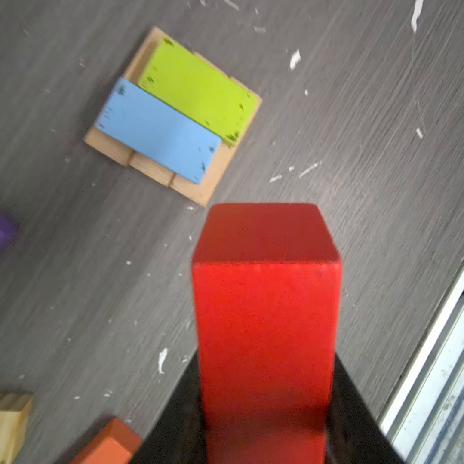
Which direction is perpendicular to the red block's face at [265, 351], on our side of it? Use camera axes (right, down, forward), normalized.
x=-0.05, y=0.43, z=-0.90
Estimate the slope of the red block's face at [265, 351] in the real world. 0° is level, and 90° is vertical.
19 deg
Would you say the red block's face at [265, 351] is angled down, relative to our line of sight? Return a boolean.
true
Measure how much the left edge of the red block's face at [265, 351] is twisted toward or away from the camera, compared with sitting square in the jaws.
toward by 2 deg
